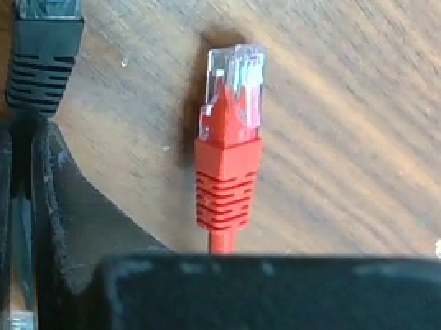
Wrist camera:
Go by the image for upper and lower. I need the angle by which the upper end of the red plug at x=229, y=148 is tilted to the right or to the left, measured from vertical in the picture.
5° right
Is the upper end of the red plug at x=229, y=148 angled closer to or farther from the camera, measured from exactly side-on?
closer
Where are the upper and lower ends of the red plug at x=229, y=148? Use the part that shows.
x=238, y=44 and x=219, y=254
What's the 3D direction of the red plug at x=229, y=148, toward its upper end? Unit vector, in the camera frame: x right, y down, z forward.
(0.10, -0.93, -0.34)
